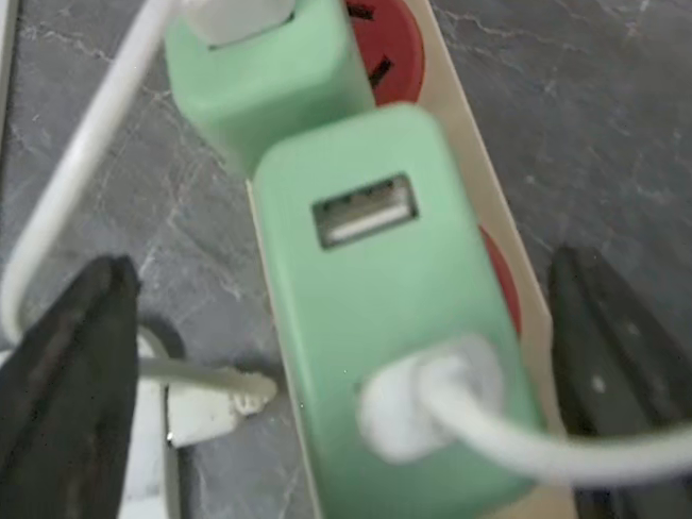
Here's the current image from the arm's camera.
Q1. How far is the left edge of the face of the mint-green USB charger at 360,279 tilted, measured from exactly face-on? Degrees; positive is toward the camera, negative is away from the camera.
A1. -3

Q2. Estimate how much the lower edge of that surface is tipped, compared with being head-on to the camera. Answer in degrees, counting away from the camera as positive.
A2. -6

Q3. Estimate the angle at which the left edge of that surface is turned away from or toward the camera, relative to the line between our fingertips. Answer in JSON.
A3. {"direction": "away", "degrees": 5}

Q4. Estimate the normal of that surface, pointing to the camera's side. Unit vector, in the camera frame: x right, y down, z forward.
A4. [-0.08, -0.12, -0.99]

